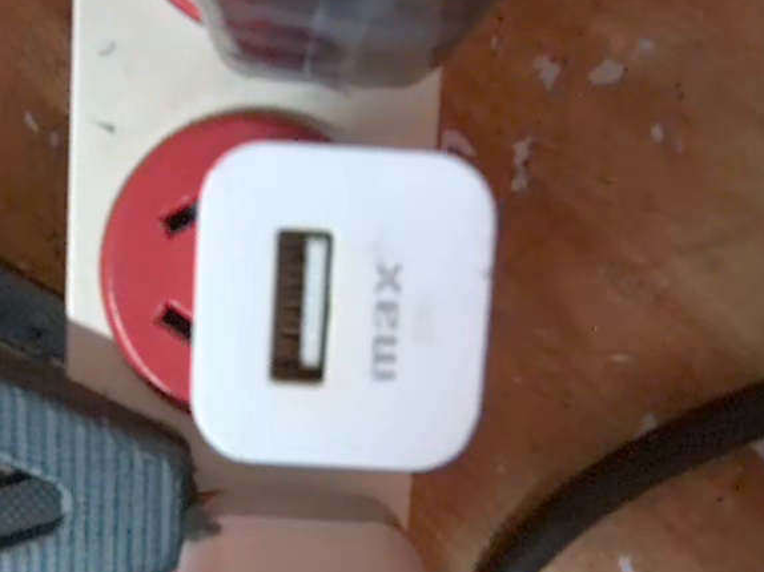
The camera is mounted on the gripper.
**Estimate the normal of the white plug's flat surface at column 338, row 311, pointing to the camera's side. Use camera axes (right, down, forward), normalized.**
(0.03, 0.08, -1.00)

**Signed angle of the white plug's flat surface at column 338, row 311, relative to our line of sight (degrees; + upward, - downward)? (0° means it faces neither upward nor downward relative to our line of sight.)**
-6

